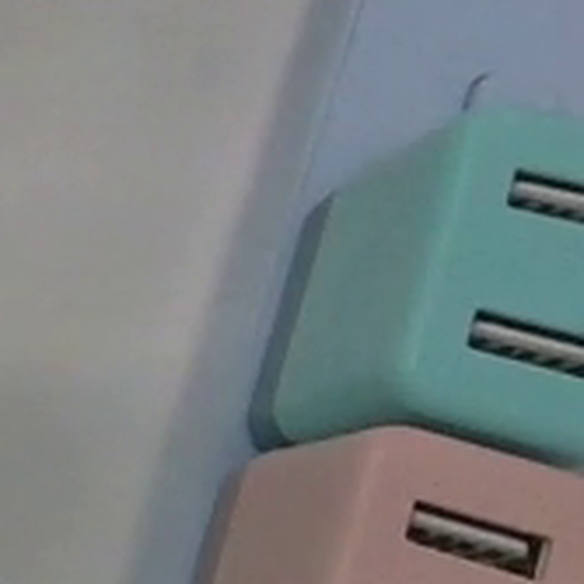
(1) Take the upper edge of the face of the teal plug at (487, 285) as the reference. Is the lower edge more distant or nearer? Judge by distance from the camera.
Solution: Nearer.
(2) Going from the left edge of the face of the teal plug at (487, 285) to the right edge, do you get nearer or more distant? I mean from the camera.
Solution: More distant.
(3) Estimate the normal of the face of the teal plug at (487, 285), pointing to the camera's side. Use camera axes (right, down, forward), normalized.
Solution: (0.31, -0.24, -0.92)
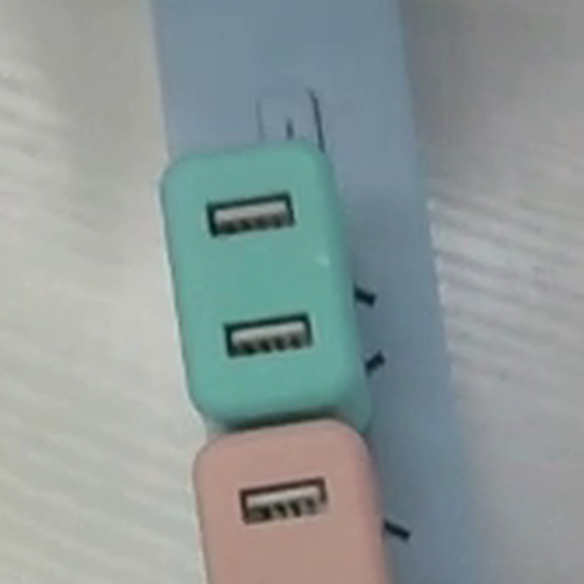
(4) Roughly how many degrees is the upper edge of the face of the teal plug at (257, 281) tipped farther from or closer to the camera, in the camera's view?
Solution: 15 degrees farther.
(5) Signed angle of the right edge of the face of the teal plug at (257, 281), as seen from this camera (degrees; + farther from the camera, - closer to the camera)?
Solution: -3
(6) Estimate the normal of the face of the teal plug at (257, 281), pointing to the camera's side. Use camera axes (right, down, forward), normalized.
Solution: (-0.03, -0.25, -0.97)
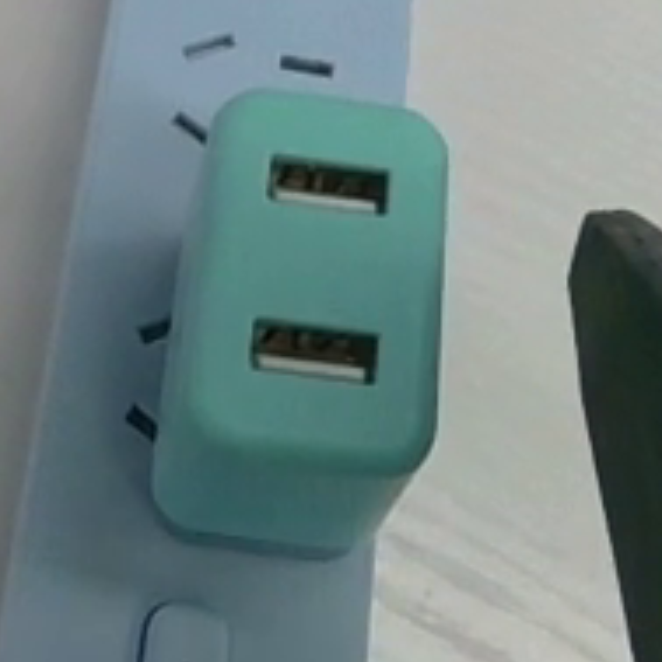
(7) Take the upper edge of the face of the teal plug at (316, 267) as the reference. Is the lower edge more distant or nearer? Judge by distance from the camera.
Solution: Nearer.
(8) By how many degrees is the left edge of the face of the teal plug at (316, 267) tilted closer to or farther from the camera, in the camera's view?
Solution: 10 degrees closer.
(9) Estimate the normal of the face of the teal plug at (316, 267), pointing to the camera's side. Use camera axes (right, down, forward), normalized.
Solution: (0.17, -0.31, -0.94)
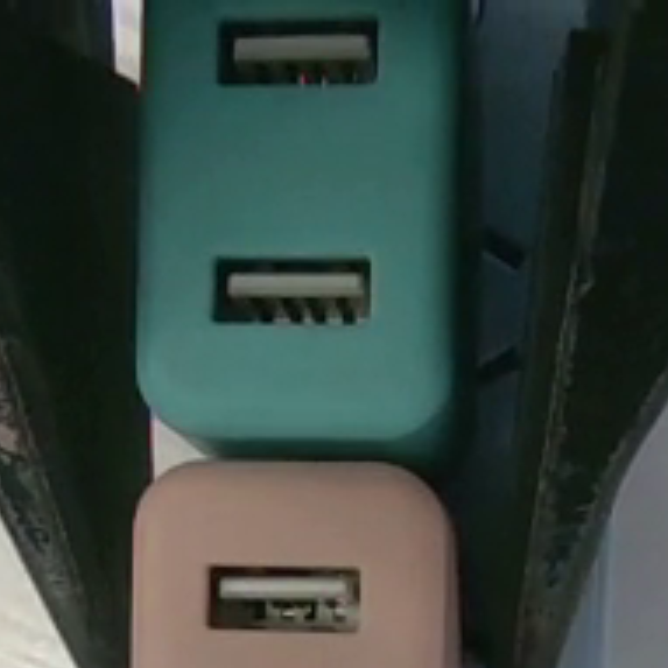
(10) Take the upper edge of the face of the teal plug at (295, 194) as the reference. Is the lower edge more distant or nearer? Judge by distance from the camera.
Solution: Nearer.
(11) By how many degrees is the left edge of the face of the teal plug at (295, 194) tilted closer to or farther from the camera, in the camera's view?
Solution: 6 degrees farther.
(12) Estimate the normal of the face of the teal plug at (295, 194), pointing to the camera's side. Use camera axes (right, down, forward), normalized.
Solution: (-0.07, -0.20, -0.98)
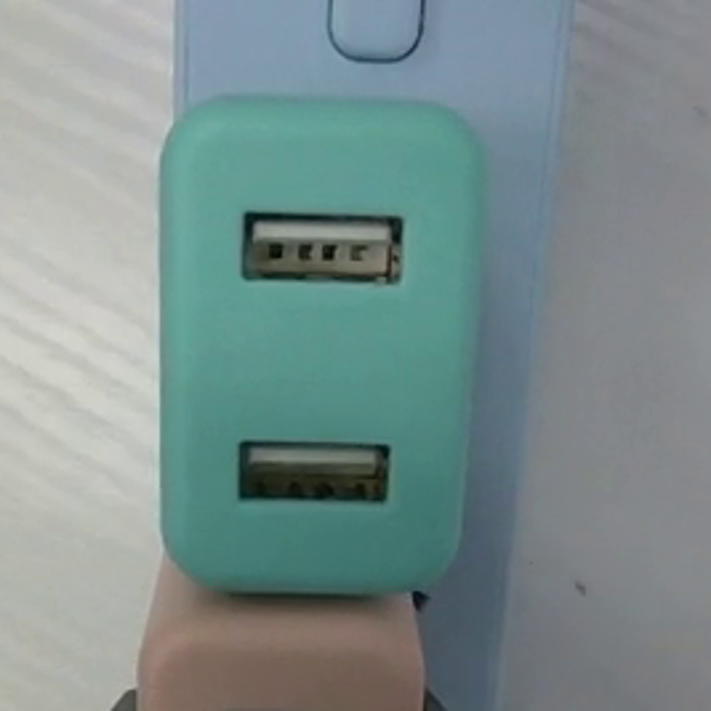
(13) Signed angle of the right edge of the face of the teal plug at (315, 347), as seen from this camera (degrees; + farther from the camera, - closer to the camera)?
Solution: 1
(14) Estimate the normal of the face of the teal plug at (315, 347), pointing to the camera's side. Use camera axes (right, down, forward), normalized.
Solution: (0.04, 0.13, -0.99)
